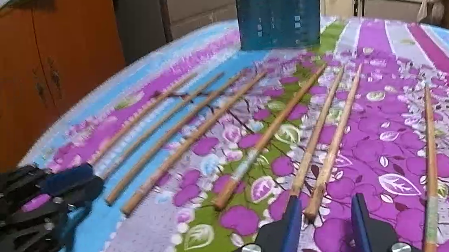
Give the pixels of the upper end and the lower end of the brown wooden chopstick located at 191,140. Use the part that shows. 266,72 and 125,215
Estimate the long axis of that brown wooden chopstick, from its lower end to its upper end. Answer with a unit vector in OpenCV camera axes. x=0.55, y=-0.54, z=0.64
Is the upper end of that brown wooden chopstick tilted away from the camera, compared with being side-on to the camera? yes
